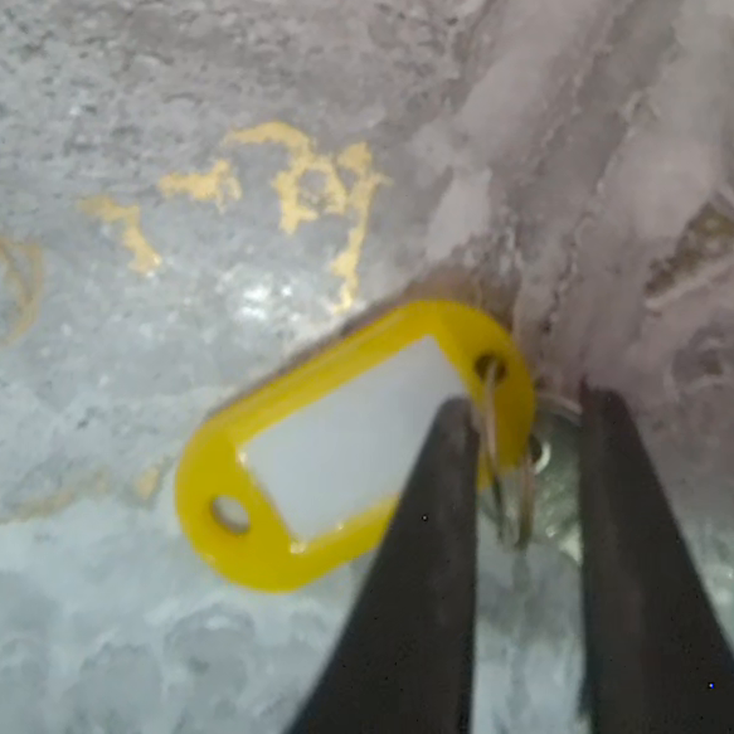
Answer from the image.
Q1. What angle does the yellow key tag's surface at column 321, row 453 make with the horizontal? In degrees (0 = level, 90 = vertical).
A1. 0°

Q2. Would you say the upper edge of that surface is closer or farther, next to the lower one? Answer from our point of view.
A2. closer

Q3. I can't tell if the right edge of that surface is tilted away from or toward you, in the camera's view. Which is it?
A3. toward

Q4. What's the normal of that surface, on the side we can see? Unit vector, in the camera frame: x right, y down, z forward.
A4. (-0.27, 0.46, -0.85)

